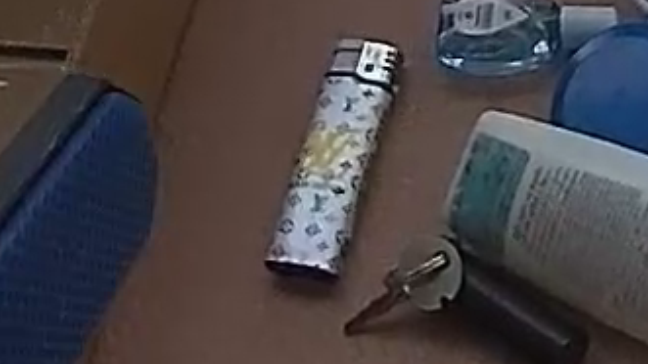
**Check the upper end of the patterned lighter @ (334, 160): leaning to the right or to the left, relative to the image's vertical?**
Right

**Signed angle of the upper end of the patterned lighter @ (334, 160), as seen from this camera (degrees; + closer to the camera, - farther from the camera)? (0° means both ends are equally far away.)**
-27

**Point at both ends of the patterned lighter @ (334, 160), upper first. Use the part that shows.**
(373, 37) and (297, 283)

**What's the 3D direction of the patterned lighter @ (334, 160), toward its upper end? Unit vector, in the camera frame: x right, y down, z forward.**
x=0.28, y=-0.86, z=0.43

